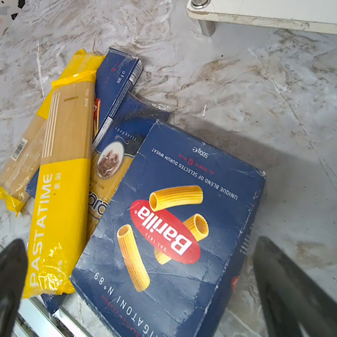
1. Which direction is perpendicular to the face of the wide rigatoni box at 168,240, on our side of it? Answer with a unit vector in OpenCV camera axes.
x=-0.31, y=-0.24, z=-0.92
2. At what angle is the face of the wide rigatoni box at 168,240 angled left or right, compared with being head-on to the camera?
19° left
